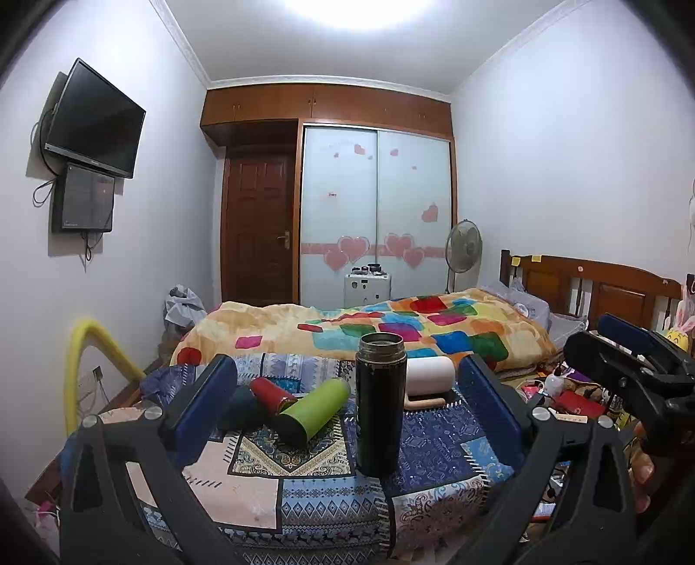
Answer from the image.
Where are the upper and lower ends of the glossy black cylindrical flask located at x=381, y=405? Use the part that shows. x=384, y=332 and x=375, y=476
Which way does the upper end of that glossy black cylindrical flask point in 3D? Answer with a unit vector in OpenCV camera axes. (0.01, -1.00, -0.07)
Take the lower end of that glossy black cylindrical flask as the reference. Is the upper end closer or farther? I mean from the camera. closer
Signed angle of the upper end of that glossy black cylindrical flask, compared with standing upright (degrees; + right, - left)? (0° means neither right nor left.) 1
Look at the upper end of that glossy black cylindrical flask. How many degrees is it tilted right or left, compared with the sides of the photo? right by 4 deg
